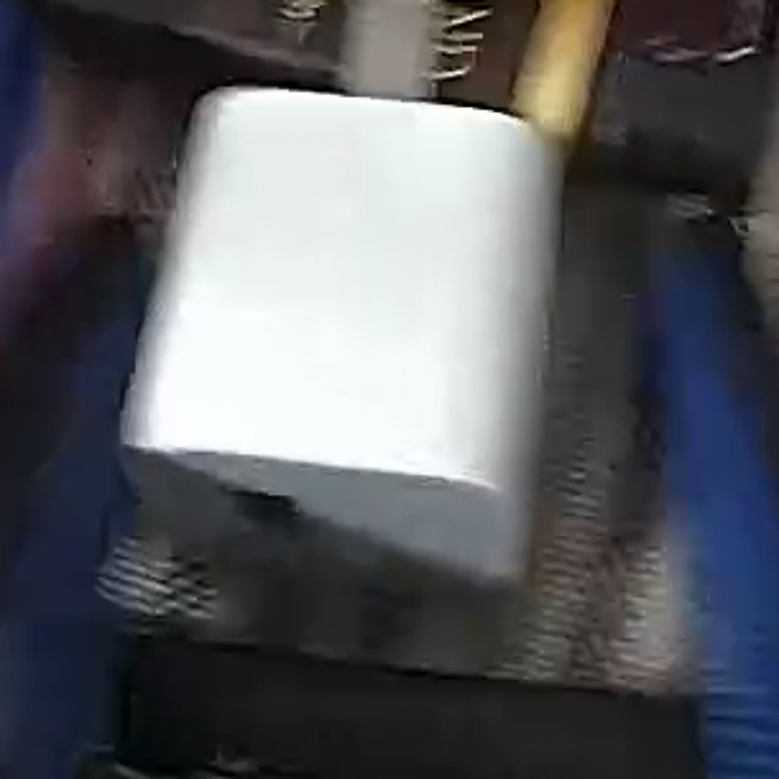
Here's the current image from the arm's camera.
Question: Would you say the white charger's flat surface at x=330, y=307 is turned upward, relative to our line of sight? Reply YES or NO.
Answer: YES

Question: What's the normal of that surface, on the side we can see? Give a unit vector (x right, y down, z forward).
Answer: [-0.05, -0.33, -0.94]

